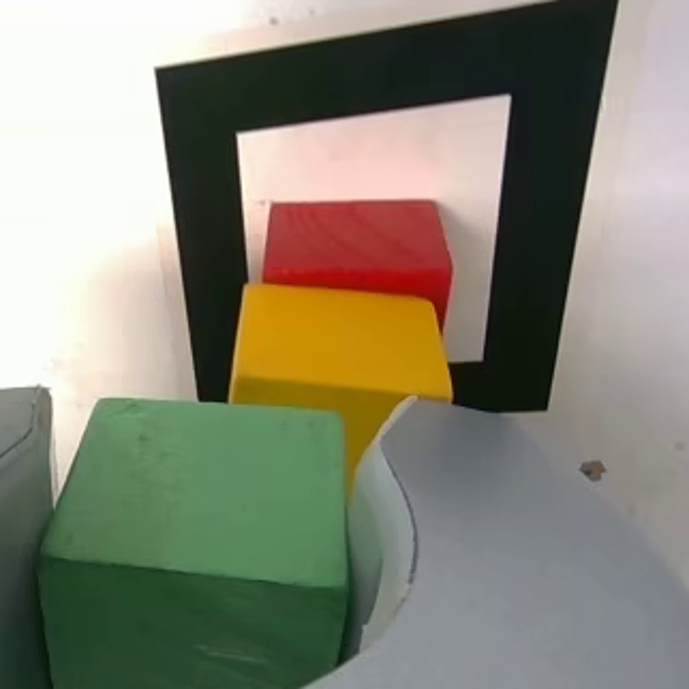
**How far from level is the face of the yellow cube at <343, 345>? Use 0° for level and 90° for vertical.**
90°

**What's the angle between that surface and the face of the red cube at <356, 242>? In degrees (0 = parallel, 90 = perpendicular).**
5°

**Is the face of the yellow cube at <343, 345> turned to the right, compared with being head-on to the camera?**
yes

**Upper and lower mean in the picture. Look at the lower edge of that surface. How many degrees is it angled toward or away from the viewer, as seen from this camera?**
toward the viewer by 60°

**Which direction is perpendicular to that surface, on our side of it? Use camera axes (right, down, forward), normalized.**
(0.15, -0.85, -0.50)

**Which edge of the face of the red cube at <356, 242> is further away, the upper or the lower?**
the upper edge

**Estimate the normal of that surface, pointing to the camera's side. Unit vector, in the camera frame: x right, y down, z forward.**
(0.07, -0.84, -0.54)

